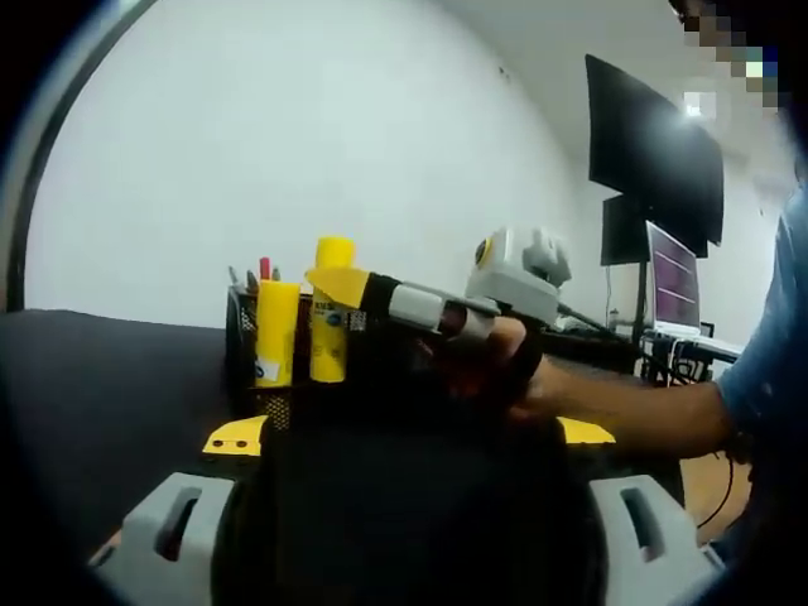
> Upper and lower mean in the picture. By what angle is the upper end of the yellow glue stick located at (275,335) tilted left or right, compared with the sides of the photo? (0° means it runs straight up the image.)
right by 5 degrees
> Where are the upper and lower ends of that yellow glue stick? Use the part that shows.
(282,282) and (271,388)
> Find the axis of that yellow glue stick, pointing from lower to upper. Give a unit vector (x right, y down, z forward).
(0.16, -0.99, -0.01)
